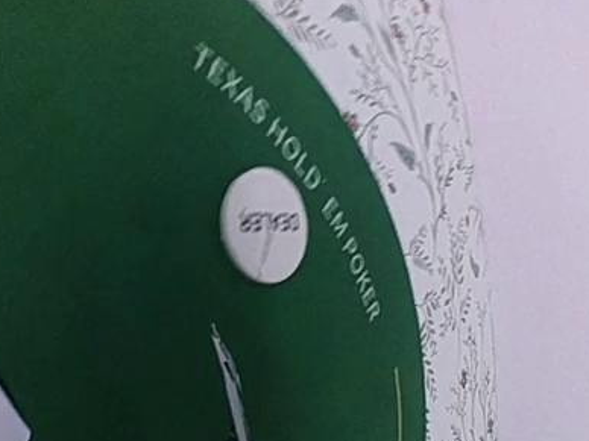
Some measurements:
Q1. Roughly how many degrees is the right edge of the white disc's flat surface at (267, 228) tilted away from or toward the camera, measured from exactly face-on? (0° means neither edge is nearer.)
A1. 46 degrees away

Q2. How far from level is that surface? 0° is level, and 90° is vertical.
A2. 2 degrees

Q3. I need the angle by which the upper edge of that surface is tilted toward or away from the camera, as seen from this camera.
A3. 8 degrees away

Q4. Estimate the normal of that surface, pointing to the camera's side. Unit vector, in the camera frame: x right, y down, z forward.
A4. (0.75, -0.11, -0.65)

